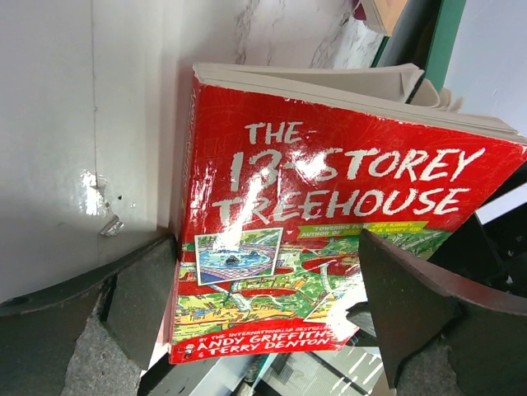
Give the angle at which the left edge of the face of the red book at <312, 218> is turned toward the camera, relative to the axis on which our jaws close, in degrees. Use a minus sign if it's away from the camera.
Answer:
9
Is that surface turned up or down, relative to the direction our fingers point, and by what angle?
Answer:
up by 7 deg
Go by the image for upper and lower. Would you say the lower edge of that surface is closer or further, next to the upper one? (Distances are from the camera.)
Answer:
further
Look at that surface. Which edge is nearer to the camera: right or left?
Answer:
left
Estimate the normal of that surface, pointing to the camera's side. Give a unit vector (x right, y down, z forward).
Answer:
(0.14, 0.67, -0.73)
